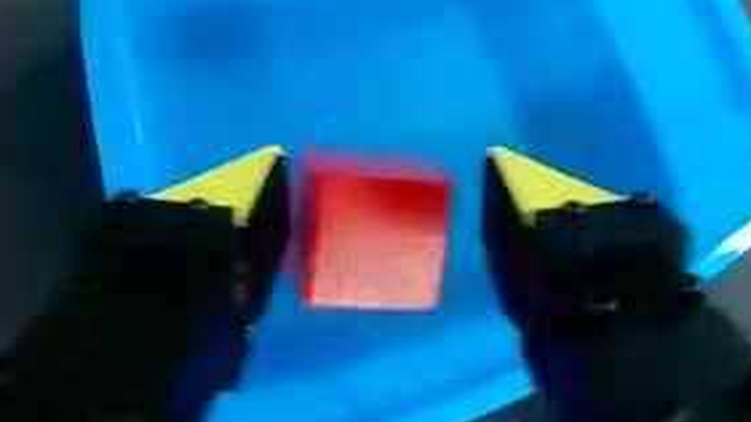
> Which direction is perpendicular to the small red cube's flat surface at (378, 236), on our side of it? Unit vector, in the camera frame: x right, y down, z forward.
x=0.12, y=0.31, z=-0.94
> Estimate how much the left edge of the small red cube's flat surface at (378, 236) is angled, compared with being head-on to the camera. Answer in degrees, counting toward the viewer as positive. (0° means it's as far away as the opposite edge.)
8
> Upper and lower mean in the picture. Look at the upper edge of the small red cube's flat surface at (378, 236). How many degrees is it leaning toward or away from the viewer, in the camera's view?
21 deg toward the viewer
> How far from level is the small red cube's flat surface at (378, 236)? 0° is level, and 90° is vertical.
25 deg
